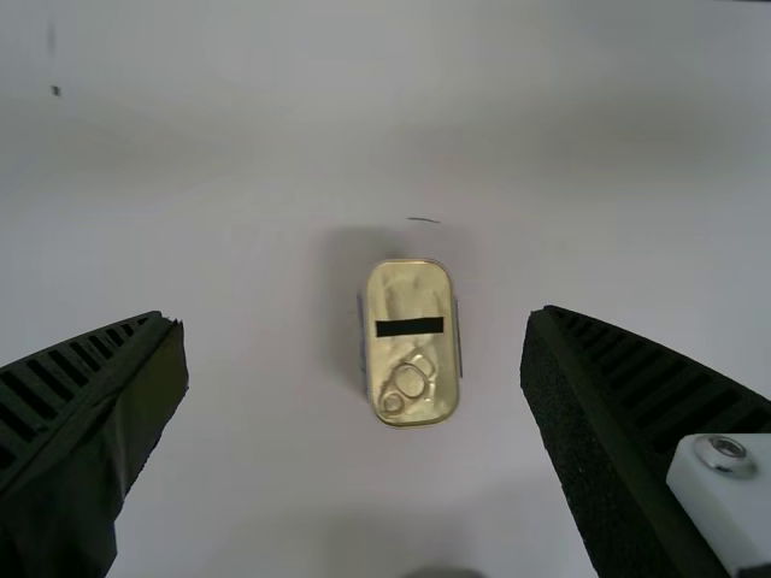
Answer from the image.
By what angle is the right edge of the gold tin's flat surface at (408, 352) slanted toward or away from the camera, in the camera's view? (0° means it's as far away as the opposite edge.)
12° away.

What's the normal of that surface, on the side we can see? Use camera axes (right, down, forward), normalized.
[0.17, -0.07, -0.98]

